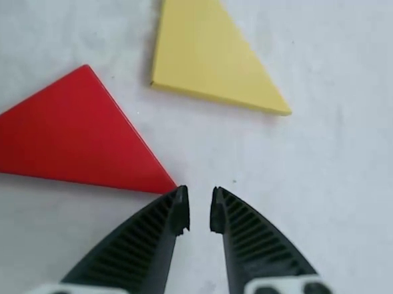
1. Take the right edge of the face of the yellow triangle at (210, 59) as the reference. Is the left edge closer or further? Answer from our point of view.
Closer
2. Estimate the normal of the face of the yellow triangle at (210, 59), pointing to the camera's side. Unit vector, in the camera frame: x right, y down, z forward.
x=0.23, y=-0.05, z=-0.97
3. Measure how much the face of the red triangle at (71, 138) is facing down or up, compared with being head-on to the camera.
Up by 3°
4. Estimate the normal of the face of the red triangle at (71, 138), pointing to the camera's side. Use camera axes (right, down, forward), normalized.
x=0.26, y=-0.03, z=-0.96
